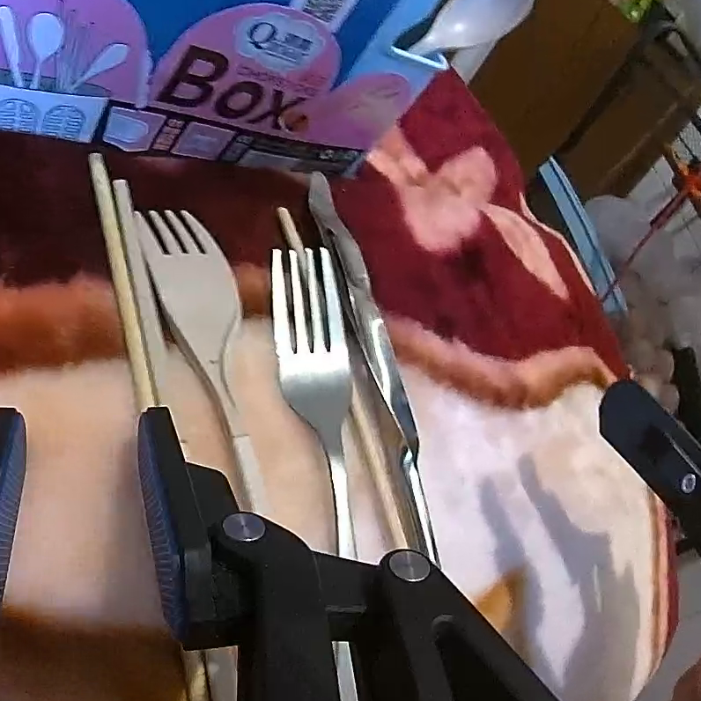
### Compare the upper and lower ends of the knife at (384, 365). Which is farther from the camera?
Upper

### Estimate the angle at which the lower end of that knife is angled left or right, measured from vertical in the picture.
17° right

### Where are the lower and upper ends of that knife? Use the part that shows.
(431, 562) and (313, 174)

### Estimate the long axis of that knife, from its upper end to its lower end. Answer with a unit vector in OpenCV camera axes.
(0.29, 0.90, -0.31)

